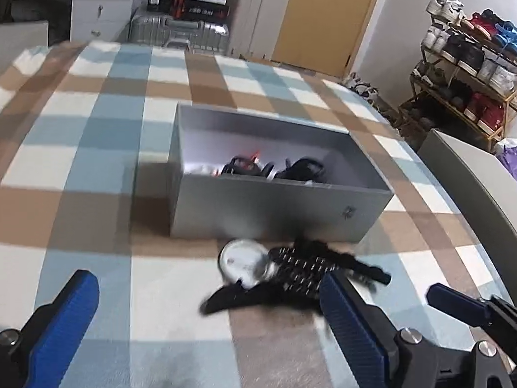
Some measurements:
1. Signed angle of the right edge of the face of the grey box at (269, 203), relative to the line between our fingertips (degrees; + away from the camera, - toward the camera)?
6
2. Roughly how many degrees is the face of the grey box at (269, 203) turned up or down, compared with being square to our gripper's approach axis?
27 deg down
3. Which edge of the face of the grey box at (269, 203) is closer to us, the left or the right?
Left
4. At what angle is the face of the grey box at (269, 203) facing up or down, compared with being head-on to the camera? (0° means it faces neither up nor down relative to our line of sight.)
46 deg down
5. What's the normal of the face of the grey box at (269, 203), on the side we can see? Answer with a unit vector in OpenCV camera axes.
(0.22, 0.68, -0.70)
